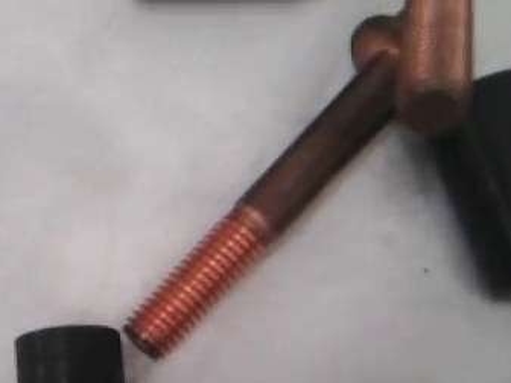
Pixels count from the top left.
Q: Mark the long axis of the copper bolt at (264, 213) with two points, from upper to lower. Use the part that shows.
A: (409, 56) and (139, 348)
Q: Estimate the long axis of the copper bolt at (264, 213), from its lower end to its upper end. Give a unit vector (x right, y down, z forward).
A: x=0.64, y=-0.70, z=0.31
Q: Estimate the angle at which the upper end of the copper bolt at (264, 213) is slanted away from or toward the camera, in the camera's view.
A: 19 degrees away from the camera.
